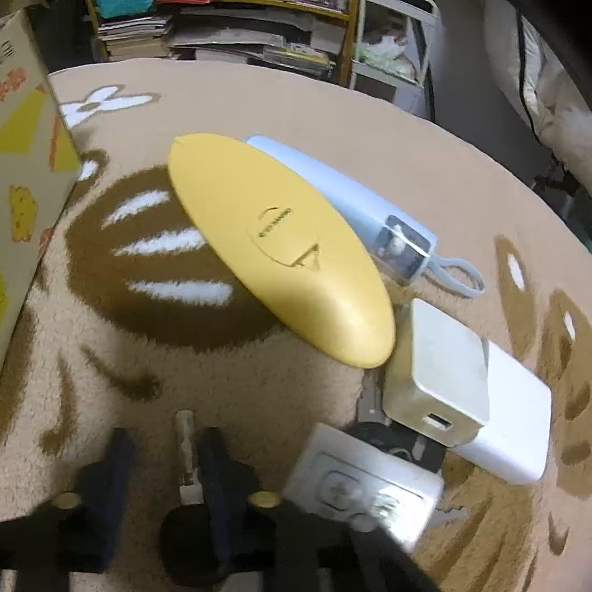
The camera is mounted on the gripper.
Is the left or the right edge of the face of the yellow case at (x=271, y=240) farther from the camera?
the left edge
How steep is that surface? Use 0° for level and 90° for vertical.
26 degrees
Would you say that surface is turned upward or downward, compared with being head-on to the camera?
upward
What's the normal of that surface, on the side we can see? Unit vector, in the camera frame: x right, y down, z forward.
[-0.08, -0.19, -0.98]
